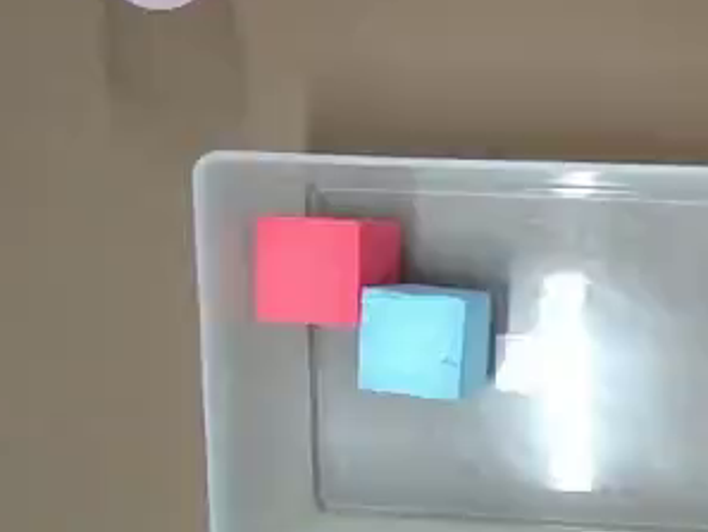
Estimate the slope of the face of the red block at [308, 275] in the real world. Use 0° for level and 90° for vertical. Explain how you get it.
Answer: Normal (right, down, forward): (-0.40, 0.05, -0.92)
Up: (-0.41, 0.05, -0.91)
Result: 1 deg.
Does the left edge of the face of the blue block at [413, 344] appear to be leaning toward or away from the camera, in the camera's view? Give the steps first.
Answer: Normal (right, down, forward): (-0.39, 0.03, -0.92)
Result: Away from the camera.
